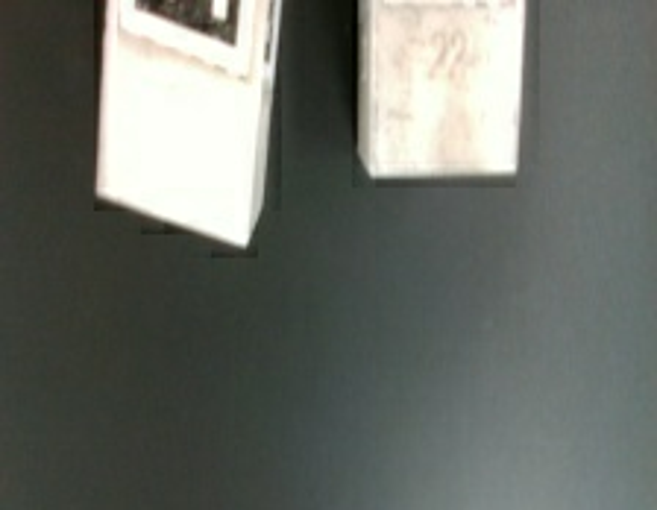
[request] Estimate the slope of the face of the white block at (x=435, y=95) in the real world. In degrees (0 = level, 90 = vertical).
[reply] 2°.
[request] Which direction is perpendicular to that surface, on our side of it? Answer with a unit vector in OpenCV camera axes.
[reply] (0.01, 0.18, -0.98)
